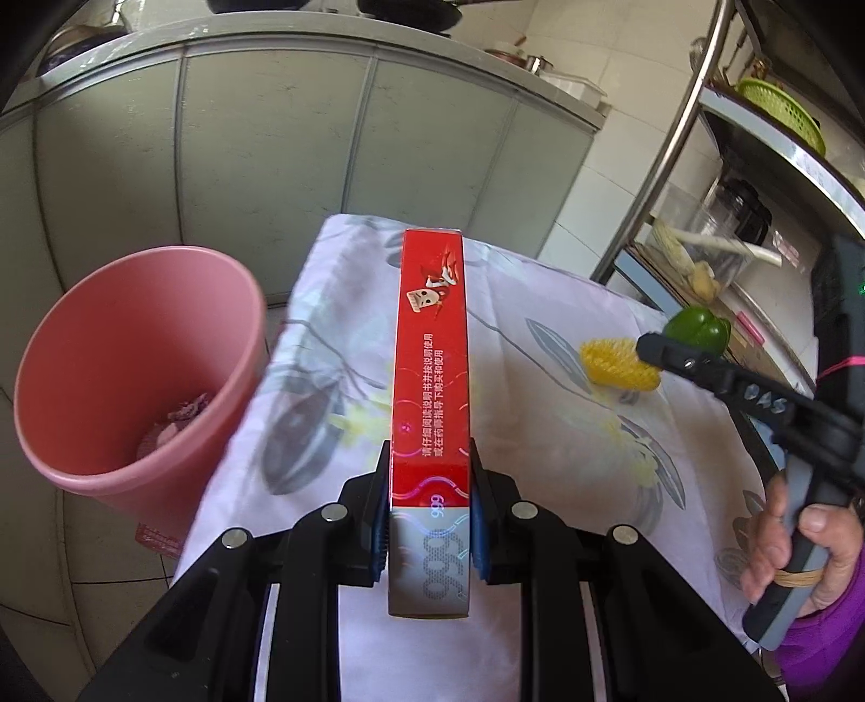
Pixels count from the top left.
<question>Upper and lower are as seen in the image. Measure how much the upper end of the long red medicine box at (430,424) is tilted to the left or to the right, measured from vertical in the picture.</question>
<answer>to the right by 1°</answer>
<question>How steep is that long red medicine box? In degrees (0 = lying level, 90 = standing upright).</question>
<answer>22°</answer>
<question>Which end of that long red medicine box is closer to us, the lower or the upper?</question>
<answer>the lower end</answer>
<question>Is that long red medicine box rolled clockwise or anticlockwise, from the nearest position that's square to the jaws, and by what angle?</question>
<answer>clockwise by 1°</answer>
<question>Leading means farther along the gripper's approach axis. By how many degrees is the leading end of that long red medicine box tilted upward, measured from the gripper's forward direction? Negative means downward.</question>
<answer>54</answer>
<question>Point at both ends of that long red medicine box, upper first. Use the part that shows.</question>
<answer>(434,230) and (427,617)</answer>
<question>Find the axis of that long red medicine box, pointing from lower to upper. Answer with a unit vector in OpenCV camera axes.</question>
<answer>[0.02, -0.92, 0.39]</answer>
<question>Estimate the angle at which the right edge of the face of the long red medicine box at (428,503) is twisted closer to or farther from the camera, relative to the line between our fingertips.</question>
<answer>farther from the camera by 3°</answer>
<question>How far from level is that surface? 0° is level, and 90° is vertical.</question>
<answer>27°</answer>
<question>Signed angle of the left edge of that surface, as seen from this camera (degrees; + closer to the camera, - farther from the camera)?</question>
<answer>4</answer>
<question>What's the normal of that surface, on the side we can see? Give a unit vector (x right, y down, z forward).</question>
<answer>[0.07, -0.37, -0.93]</answer>
